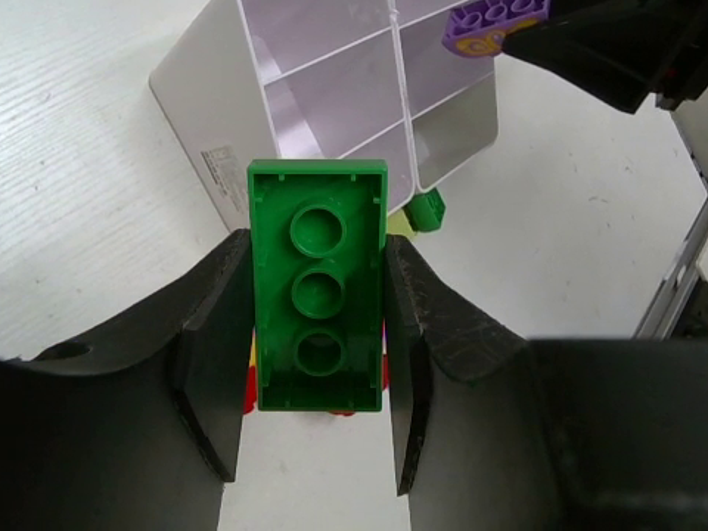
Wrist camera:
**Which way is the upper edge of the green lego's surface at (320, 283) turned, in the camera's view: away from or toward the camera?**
Toward.

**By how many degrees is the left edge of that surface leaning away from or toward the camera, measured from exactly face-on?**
3 deg away.

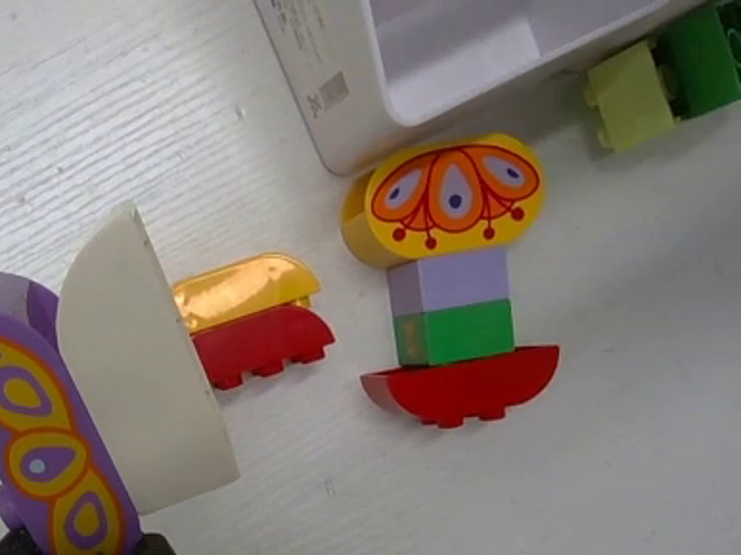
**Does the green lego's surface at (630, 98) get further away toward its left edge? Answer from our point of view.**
Yes.

